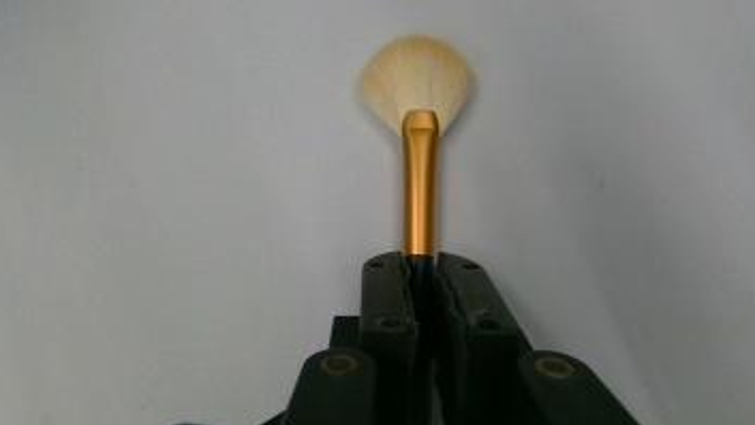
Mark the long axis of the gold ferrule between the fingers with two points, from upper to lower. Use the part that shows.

421,112 and 418,255

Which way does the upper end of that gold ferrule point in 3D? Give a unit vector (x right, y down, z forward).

[0.02, -0.99, 0.13]

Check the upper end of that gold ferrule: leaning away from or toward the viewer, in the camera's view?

Away from the viewer.

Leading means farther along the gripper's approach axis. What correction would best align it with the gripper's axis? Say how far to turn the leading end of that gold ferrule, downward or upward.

Turn it 70 degrees downward.

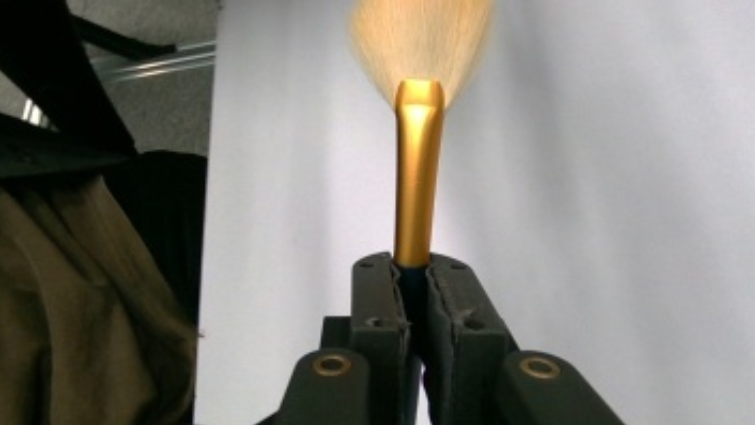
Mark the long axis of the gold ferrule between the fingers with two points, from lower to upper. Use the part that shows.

410,266 and 424,80

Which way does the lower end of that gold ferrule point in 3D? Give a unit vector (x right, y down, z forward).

[-0.04, 0.95, 0.31]

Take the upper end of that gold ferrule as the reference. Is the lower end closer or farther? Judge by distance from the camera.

Farther.

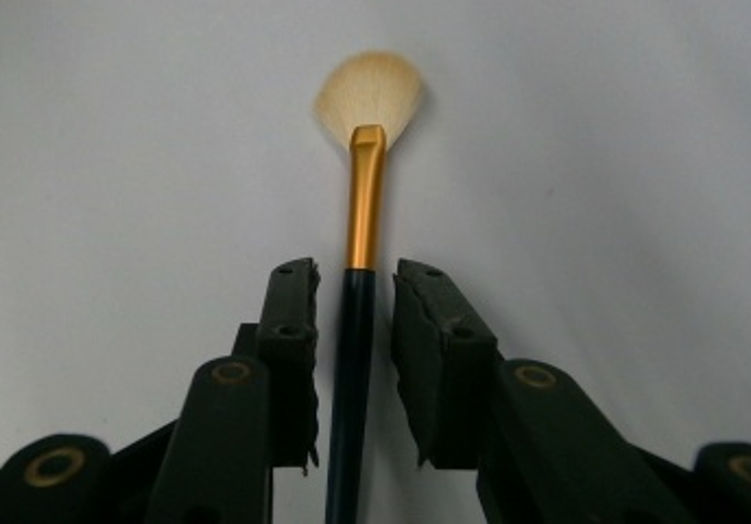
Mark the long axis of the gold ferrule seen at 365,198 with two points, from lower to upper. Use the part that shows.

360,268 and 370,125

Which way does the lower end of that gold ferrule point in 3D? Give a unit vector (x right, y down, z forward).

[-0.06, 0.99, -0.14]

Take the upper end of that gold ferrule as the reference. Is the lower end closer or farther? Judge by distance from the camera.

Closer.

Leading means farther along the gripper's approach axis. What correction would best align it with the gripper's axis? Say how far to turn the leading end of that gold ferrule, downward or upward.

Turn it 65 degrees downward.

